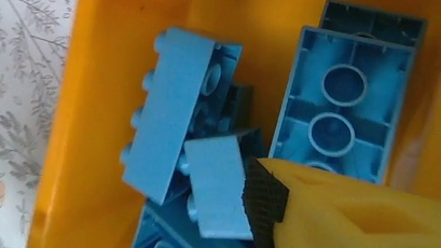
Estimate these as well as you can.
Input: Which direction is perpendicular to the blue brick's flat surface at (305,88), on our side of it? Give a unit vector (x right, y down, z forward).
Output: (-0.31, 0.03, -0.95)
